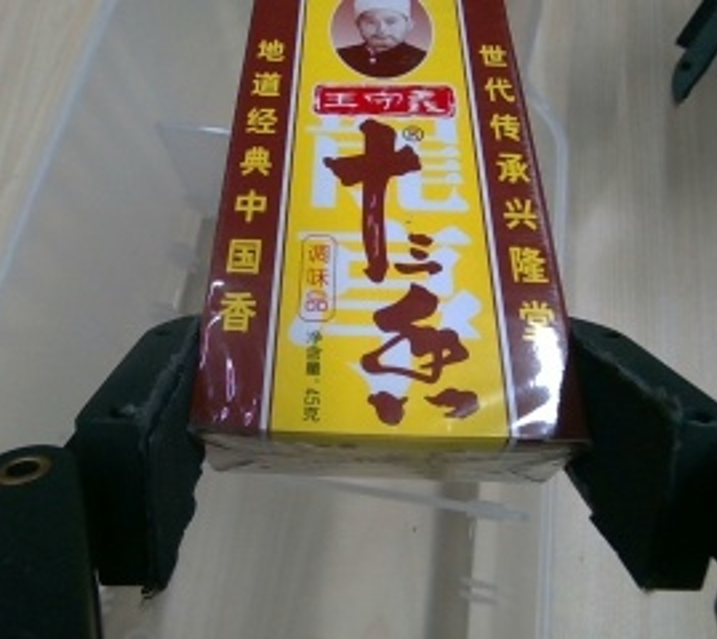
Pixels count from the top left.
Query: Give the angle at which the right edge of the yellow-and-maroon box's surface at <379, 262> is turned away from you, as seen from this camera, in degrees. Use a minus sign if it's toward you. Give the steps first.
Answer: Normal (right, down, forward): [0.05, -0.45, -0.89]
Result: 5
